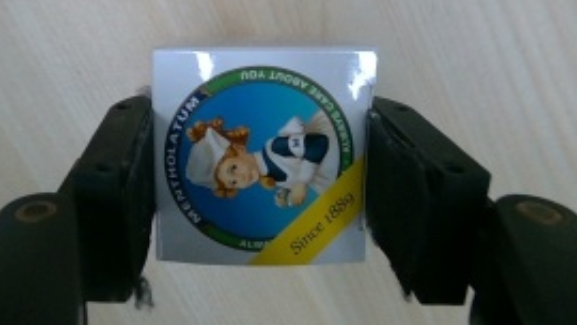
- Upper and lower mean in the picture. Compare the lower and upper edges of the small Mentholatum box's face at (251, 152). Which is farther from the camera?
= Lower
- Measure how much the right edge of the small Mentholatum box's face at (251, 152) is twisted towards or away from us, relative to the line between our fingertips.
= 2° towards
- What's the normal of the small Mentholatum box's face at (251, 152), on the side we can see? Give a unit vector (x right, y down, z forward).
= (0.12, 0.23, -0.97)
